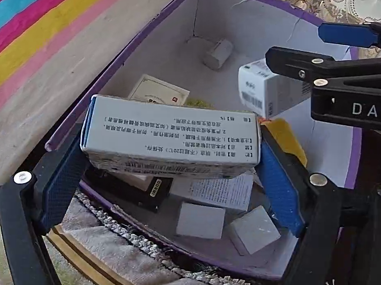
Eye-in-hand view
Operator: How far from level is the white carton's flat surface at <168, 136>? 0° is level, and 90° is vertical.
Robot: 9°
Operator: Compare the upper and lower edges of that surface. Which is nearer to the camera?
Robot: the lower edge
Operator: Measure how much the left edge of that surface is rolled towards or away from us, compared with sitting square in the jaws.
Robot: 6° towards us
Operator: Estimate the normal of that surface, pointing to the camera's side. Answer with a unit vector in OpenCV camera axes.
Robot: [0.19, -0.26, -0.95]
